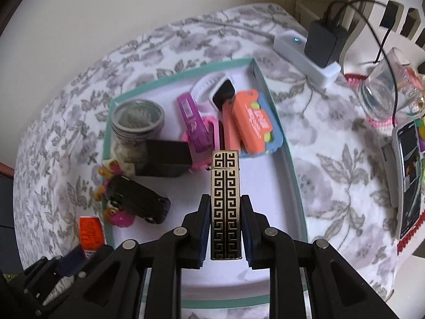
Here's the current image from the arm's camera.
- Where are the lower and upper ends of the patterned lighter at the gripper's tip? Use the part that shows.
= column 225, row 260 and column 225, row 150
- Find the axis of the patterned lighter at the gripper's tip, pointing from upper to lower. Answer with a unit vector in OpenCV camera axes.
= x=-0.03, y=0.88, z=-0.48
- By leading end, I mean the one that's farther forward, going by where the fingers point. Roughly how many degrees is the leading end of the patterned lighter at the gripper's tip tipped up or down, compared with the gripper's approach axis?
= 45° up
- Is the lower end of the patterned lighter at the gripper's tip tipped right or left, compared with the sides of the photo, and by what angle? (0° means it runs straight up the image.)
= 0°
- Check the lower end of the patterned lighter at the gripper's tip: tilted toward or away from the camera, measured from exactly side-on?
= toward the camera
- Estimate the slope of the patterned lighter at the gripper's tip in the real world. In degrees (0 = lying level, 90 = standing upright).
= 13°
